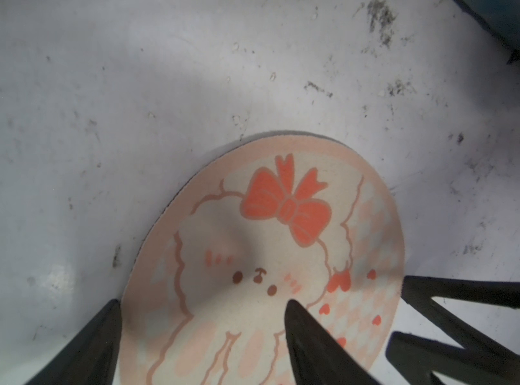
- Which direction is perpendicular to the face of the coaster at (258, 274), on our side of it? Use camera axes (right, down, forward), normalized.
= x=0.50, y=0.16, z=-0.85
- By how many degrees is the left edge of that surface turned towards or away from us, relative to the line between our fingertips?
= Towards us by 17°
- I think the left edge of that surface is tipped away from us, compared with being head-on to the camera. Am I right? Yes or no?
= No
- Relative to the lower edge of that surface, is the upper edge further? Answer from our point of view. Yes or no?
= No
